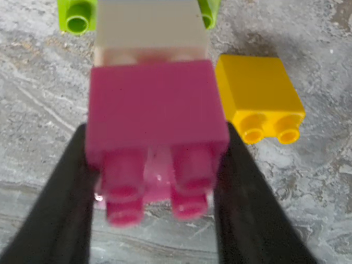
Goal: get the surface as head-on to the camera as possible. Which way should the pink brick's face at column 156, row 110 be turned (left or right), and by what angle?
Turn it 5 degrees left
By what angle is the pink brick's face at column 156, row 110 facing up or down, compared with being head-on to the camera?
25 degrees up
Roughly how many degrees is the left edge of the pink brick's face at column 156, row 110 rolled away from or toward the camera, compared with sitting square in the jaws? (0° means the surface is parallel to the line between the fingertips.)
4 degrees toward
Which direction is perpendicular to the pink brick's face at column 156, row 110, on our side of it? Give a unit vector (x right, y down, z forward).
x=0.11, y=-0.39, z=-0.92
